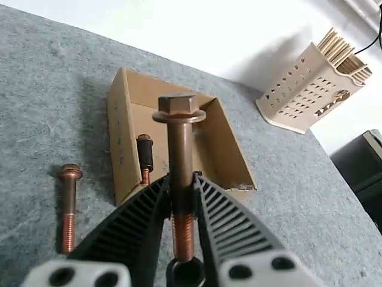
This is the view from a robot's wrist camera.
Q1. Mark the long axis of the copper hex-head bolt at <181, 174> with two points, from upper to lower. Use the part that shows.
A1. <178, 93> and <184, 261>

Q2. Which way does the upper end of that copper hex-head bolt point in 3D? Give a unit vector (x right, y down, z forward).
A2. [-0.02, -0.95, -0.30]

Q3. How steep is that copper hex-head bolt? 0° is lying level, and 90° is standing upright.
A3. 49°

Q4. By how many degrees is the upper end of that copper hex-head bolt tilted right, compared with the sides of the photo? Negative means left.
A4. -2

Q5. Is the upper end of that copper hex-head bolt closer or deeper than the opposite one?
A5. Closer

